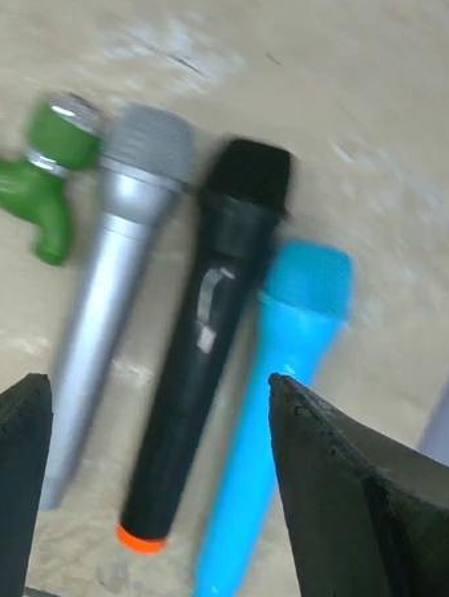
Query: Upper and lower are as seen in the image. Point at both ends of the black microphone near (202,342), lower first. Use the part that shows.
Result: (136,551) and (264,143)
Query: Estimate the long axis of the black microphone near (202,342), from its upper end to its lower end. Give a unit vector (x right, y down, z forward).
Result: (-0.29, 0.92, 0.26)
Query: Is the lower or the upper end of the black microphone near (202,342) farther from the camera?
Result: Lower
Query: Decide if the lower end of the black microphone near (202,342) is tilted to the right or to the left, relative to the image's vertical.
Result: Left
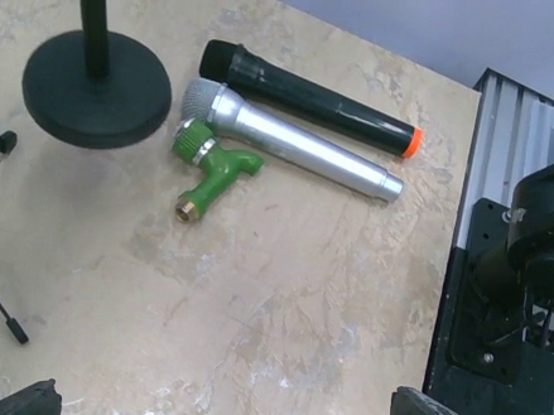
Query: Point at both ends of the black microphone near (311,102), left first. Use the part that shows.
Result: (203,54) and (417,149)
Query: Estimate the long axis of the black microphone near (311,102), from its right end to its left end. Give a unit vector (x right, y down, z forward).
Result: (-0.92, -0.36, -0.17)
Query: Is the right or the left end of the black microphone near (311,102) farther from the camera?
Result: Right
